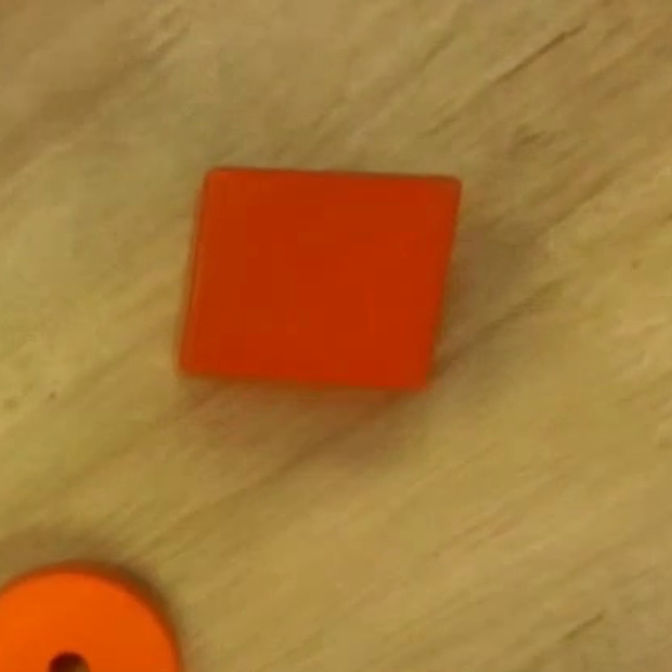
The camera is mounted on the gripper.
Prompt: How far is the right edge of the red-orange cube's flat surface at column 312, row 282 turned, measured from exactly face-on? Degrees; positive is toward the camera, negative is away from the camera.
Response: -6

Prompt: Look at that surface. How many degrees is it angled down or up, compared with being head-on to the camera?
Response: 3 degrees up.

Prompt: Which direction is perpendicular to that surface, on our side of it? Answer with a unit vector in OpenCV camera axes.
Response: (0.12, -0.02, -0.99)

